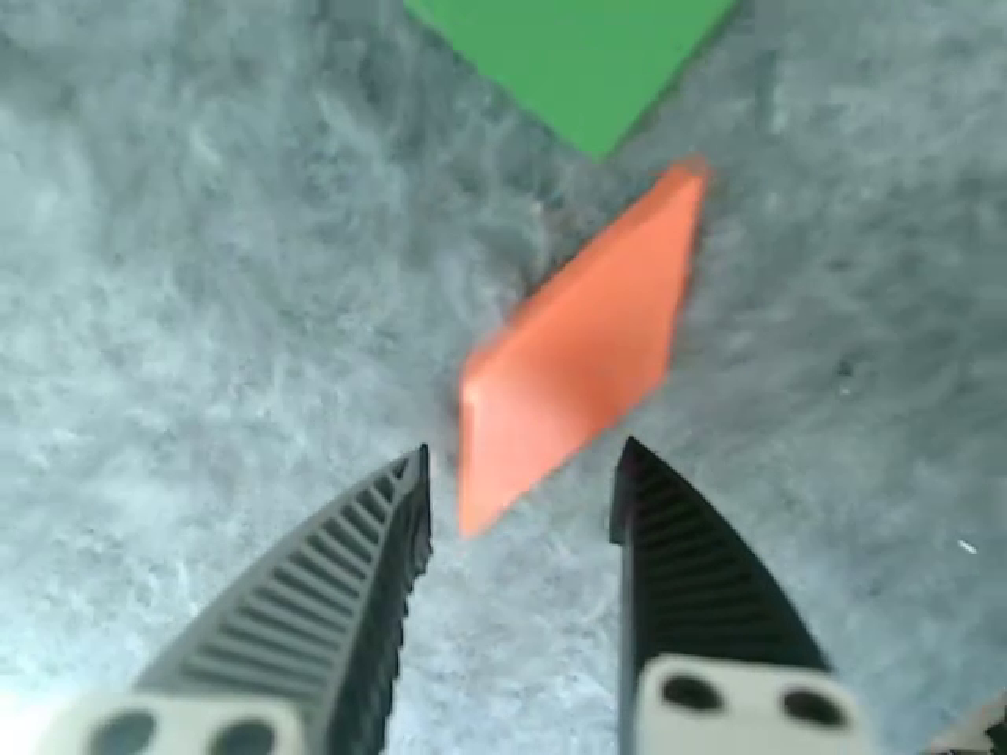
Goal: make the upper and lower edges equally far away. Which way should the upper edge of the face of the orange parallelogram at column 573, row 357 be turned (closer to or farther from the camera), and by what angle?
turn it 25° farther from the camera
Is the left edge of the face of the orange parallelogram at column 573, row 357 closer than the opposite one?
yes
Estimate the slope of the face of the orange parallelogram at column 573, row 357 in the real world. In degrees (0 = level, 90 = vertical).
3°
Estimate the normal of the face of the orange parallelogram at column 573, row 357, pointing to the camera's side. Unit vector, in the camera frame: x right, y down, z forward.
[0.15, 0.44, -0.89]
